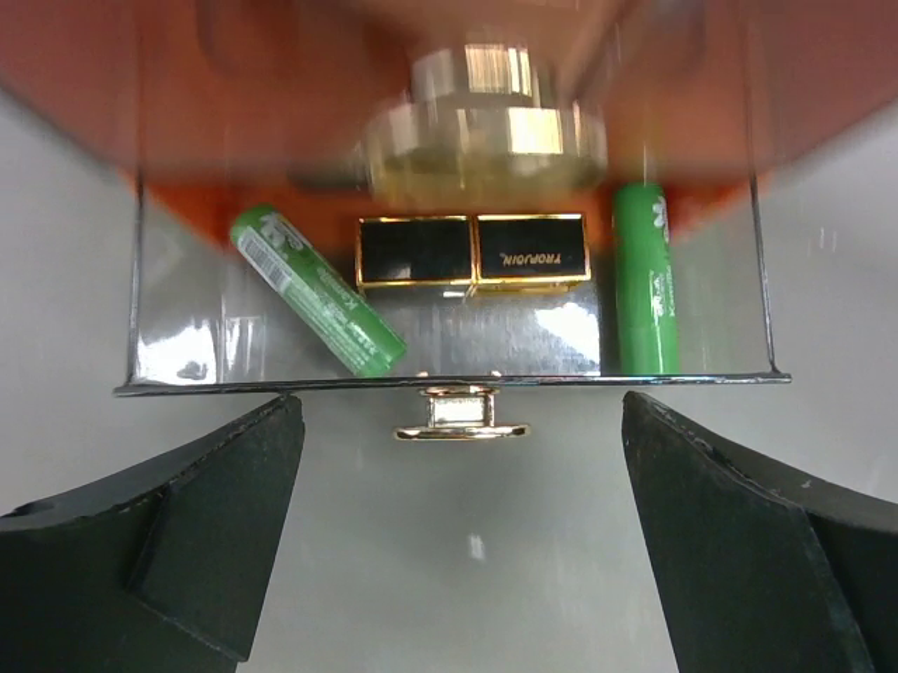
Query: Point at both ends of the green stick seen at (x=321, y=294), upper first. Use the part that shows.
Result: (x=245, y=211) and (x=392, y=372)
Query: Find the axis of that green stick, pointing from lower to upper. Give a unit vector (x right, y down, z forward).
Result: (-0.68, -0.73, 0.06)
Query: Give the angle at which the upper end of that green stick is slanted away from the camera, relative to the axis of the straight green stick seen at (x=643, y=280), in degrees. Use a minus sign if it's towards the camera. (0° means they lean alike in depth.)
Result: 4
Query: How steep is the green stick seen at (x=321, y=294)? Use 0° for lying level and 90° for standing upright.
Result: 0°
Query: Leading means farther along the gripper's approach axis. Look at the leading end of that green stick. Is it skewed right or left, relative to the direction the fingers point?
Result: left
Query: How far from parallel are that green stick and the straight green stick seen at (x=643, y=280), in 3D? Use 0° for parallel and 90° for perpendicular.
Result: 39°
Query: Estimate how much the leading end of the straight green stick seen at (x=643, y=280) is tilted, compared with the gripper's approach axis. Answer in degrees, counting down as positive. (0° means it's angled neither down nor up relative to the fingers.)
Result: -34
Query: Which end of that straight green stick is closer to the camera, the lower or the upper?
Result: lower
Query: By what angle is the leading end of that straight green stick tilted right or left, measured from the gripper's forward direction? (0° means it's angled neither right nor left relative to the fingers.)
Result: 4° left
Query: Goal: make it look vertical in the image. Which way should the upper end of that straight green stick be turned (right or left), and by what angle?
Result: turn it 6° right
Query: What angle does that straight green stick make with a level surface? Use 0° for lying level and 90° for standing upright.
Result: 1°
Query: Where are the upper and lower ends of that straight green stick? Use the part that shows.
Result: (x=633, y=183) and (x=653, y=375)
